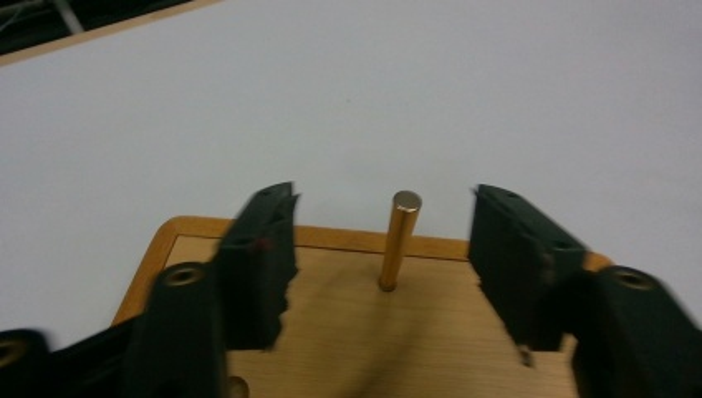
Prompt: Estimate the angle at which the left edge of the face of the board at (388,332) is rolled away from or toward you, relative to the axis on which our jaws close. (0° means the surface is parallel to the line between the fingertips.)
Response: toward by 3°

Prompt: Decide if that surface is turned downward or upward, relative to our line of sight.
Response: up

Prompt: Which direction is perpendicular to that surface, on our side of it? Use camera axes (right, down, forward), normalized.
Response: [0.05, -0.61, -0.79]

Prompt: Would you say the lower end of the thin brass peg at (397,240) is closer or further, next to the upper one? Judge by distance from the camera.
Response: further

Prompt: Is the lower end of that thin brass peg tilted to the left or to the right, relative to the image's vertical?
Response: left

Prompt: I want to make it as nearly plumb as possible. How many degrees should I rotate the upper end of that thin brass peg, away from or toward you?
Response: turn it toward me by 6°

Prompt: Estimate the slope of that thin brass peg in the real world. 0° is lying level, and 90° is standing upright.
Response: 84°

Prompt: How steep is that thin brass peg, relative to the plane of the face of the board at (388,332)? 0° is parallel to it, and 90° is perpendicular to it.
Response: 83°

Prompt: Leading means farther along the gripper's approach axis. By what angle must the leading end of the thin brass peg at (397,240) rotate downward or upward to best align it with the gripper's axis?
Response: turn it up by 62°

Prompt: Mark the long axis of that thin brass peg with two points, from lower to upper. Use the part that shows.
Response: (384,290) and (410,191)

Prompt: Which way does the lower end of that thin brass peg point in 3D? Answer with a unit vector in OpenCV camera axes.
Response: [-0.07, 0.70, 0.71]

